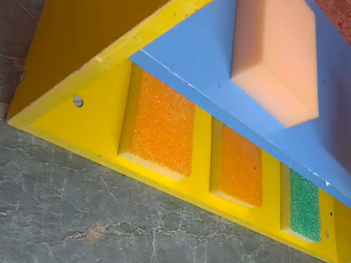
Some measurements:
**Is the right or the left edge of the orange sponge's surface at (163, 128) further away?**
The right edge

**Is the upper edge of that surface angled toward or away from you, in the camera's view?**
Away from me

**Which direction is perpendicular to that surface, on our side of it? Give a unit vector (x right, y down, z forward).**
(0.65, -0.28, -0.71)

